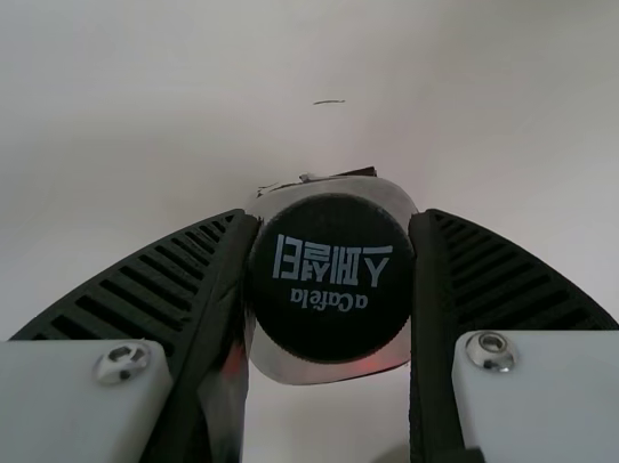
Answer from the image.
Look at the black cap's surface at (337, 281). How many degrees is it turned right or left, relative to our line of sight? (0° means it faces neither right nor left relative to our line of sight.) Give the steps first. Normal (right, down, forward): [-0.08, -0.08, -0.99]
Result: left by 1 deg
